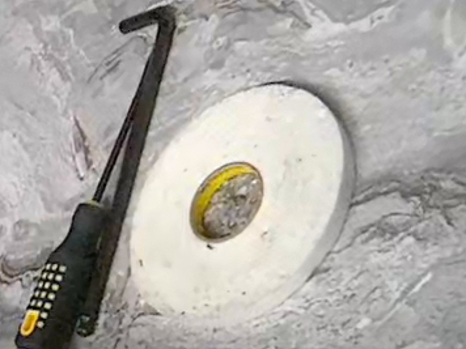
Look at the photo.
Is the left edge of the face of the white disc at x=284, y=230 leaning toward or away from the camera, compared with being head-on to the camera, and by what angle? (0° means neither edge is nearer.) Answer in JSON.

{"direction": "away", "degrees": 35}

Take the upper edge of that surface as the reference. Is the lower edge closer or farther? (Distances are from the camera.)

closer

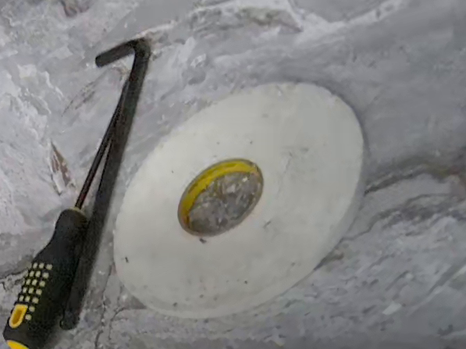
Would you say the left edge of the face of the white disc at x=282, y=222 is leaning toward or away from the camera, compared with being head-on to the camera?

away

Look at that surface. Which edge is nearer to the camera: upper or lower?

lower

